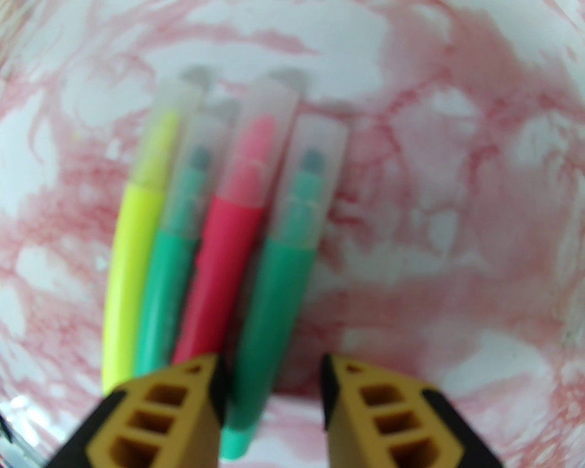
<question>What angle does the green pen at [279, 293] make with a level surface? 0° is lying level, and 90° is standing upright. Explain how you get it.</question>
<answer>Ends: upper [324, 117]; lower [229, 460]
Axis, lower to upper (right, down, forward): [0.25, -0.96, -0.08]
Up: [-0.11, 0.12, -0.99]
Result: 4°.</answer>
